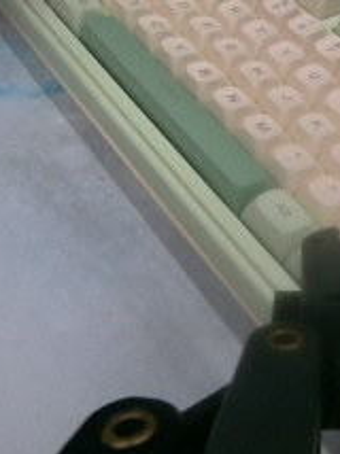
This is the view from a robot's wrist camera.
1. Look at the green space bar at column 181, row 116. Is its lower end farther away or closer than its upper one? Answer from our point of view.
closer
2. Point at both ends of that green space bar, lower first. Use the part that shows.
column 259, row 199 and column 87, row 18
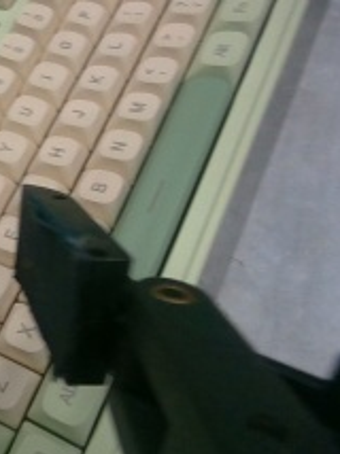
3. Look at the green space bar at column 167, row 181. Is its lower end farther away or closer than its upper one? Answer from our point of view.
closer
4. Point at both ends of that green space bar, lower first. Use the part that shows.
column 123, row 272 and column 218, row 76
